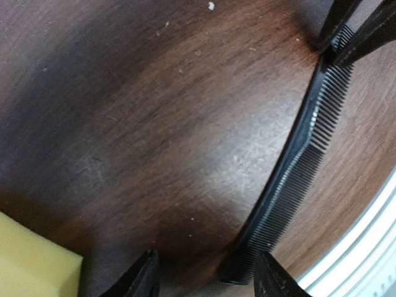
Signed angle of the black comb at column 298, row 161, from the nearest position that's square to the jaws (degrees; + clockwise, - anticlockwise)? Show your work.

Ends: upper column 347, row 26; lower column 226, row 283
Axis, lower to upper (right, down, forward): (0.45, -0.89, -0.03)
Fingers: (0.03, -0.38, 0.92)
Result: 29

